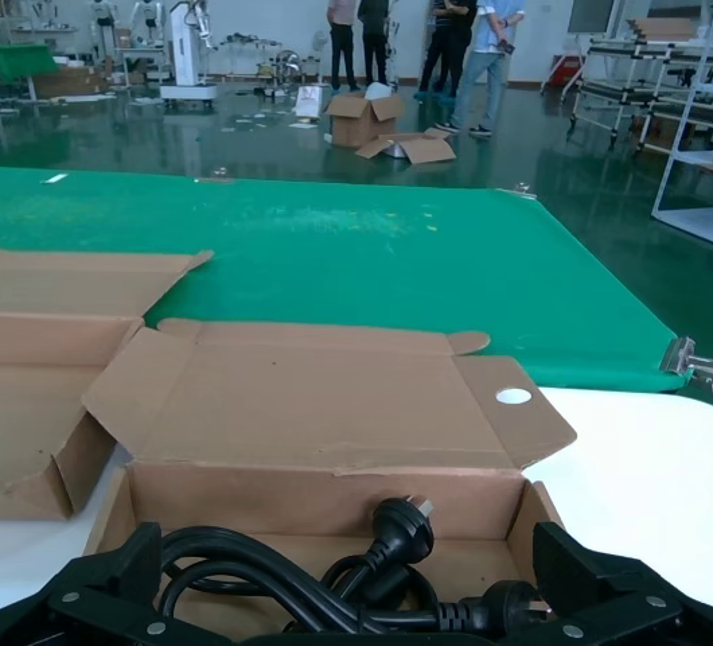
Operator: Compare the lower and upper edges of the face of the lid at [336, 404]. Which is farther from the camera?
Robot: the upper edge
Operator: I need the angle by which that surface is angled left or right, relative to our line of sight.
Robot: 5 degrees right
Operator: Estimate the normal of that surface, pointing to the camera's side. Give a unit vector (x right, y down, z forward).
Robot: x=0.06, y=-0.93, z=-0.37
